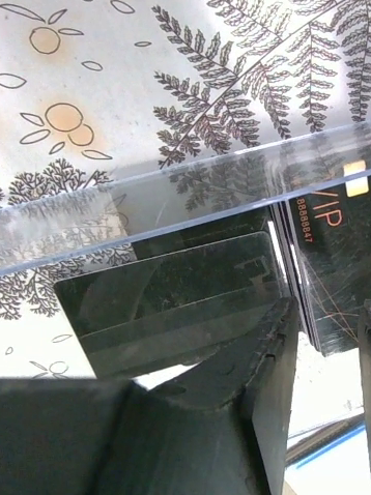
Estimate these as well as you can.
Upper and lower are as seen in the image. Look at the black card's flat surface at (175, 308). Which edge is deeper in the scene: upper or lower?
Lower
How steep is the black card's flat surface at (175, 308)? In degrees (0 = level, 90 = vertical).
1°
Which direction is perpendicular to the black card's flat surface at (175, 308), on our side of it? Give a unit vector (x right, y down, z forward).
[0.01, 0.39, -0.92]
